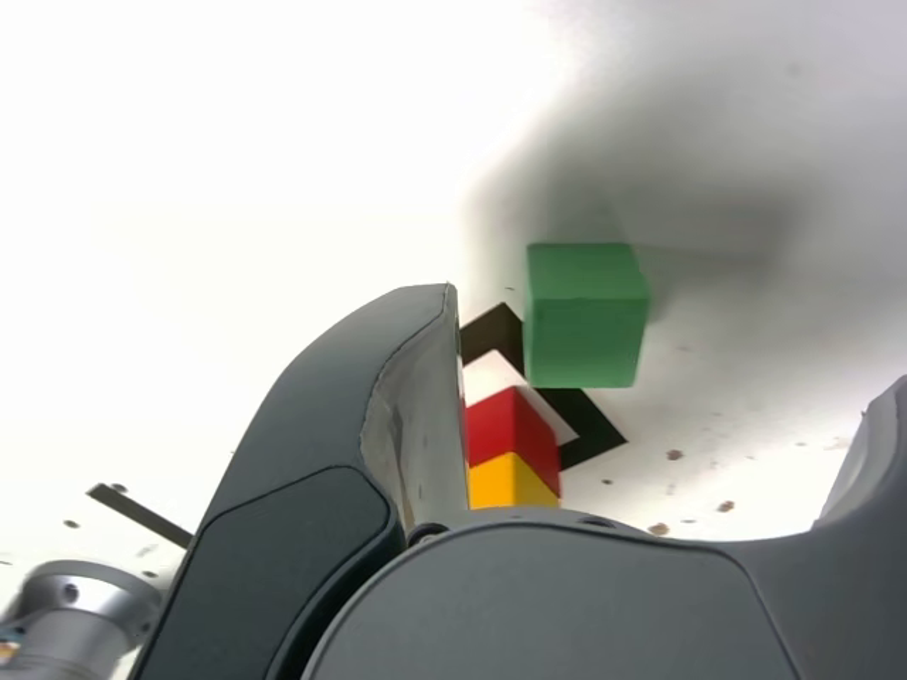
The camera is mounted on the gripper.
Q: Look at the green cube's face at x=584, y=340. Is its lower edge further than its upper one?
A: Yes.
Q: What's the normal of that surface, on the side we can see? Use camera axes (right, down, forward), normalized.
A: x=-0.06, y=0.60, z=-0.80
